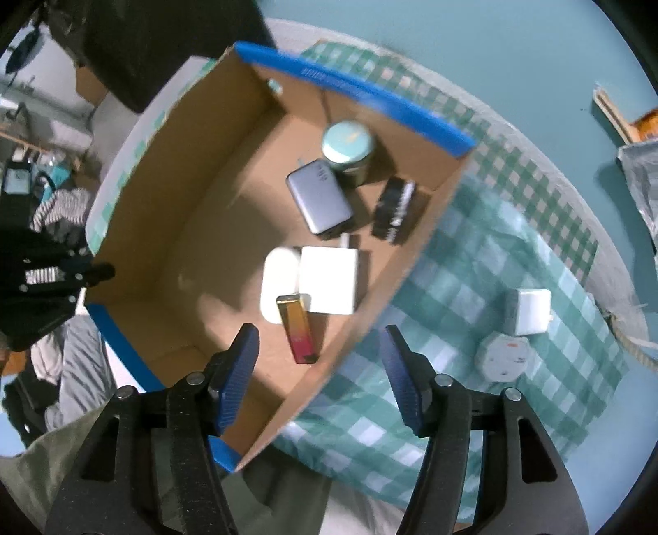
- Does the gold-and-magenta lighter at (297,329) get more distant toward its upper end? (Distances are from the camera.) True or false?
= false
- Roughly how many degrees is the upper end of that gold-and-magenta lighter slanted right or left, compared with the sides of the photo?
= left by 16 degrees
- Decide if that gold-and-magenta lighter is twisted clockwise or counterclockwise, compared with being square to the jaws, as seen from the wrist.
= counterclockwise
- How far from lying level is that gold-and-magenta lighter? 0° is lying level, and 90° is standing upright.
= 26 degrees
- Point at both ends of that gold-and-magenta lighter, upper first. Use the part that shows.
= (287,293) and (308,365)
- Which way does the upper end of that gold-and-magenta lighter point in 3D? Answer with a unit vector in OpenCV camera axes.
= [-0.16, -0.90, -0.40]
